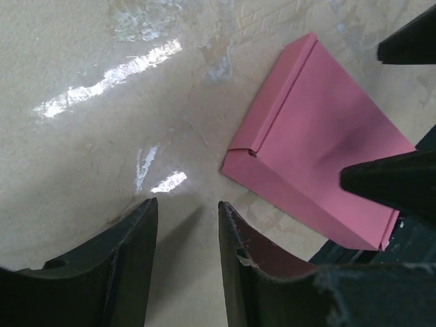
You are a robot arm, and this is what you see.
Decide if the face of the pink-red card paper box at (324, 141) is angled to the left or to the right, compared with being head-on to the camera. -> right
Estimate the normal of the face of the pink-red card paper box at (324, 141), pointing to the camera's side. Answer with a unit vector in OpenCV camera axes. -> (0.46, 0.02, -0.89)
